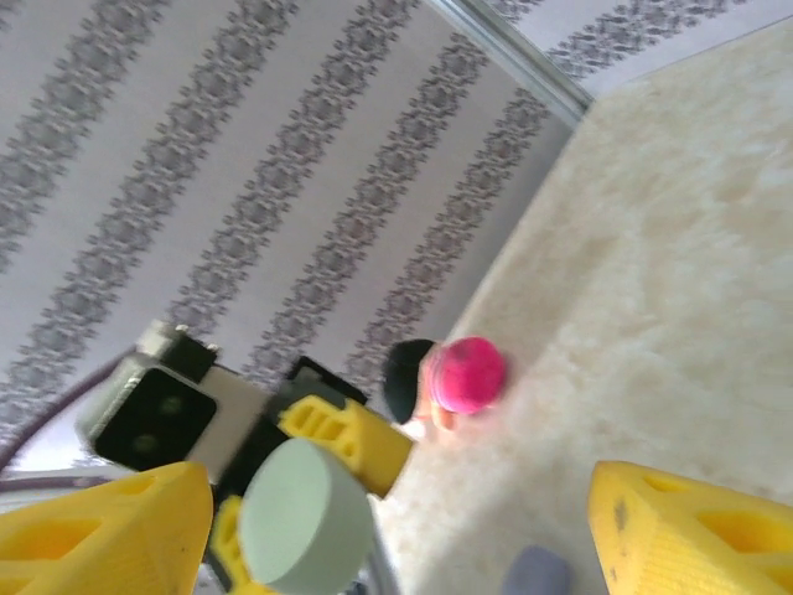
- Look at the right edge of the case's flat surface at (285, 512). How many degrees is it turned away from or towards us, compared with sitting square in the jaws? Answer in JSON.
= {"direction": "towards", "degrees": 40}
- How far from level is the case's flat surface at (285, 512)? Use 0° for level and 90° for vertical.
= 15 degrees
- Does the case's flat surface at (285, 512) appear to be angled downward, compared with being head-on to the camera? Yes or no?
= no
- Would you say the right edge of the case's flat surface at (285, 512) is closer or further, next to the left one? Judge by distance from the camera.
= closer
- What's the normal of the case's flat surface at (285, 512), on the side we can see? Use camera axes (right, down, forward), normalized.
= (-0.65, -0.60, -0.47)
